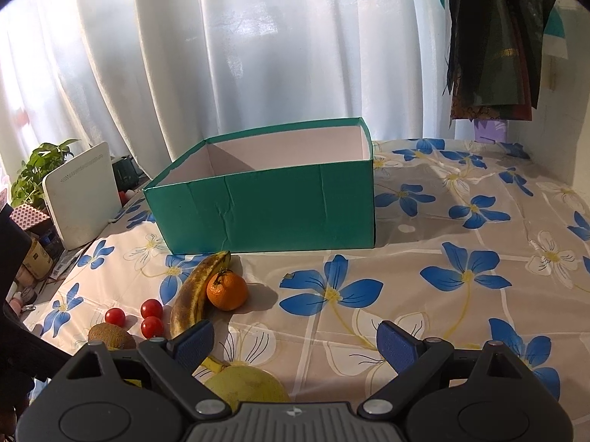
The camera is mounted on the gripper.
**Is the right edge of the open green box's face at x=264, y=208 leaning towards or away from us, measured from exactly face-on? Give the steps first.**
Normal (right, down, forward): x=-0.15, y=0.55, z=-0.82
Result: towards

